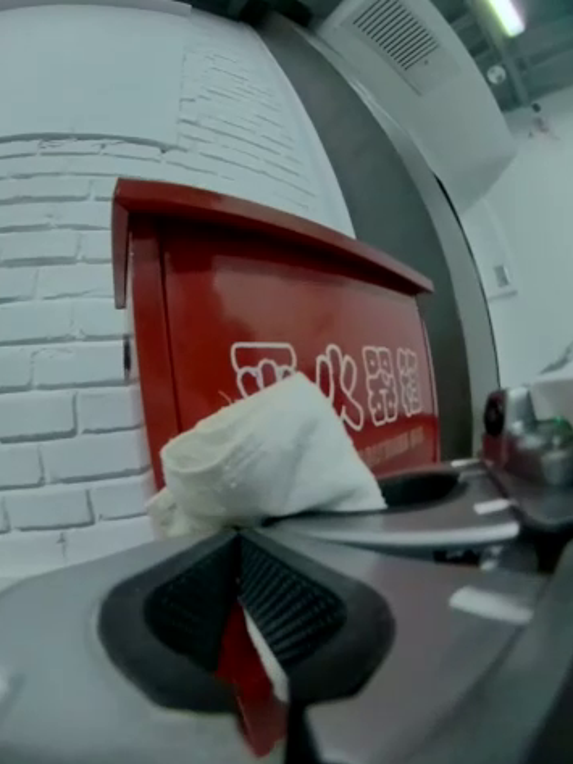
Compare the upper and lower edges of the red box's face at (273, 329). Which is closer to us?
lower

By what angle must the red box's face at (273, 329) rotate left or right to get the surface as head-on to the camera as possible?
turn it 36° left

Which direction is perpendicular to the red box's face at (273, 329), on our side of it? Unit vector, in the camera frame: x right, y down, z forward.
(0.60, -0.15, -0.78)

